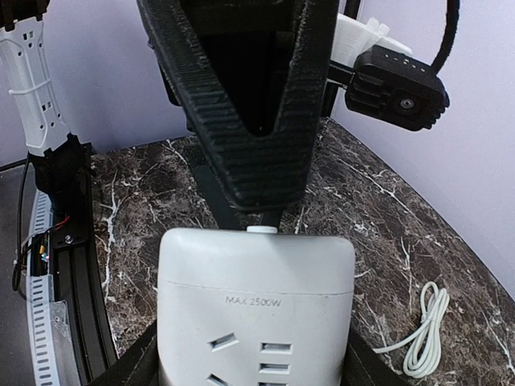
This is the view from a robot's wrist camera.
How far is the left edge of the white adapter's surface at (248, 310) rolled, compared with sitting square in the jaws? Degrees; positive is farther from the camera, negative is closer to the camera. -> 2
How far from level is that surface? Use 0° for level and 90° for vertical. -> 41 degrees
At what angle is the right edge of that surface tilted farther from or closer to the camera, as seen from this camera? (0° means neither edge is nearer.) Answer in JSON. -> {"direction": "closer", "degrees": 3}
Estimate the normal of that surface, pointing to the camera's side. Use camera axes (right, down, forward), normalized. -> [-0.01, -0.12, -0.99]
